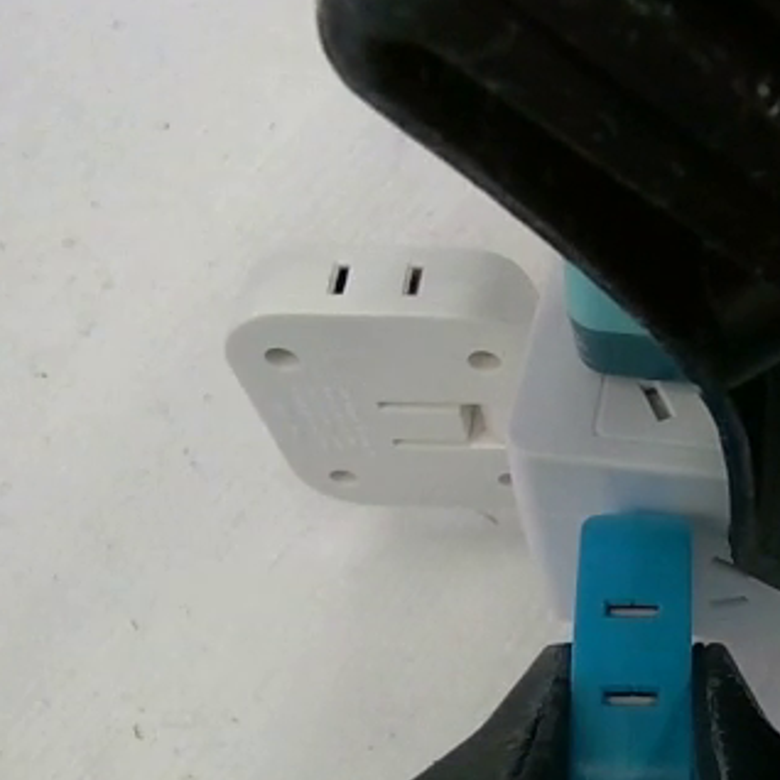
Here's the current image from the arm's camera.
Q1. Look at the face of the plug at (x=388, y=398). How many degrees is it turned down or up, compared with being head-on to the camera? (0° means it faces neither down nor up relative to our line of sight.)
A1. 53 degrees down

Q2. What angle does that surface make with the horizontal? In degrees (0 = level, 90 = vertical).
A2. 72 degrees

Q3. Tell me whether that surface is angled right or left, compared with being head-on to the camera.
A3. left

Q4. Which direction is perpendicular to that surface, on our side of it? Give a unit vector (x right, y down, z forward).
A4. x=-0.19, y=0.78, z=-0.60

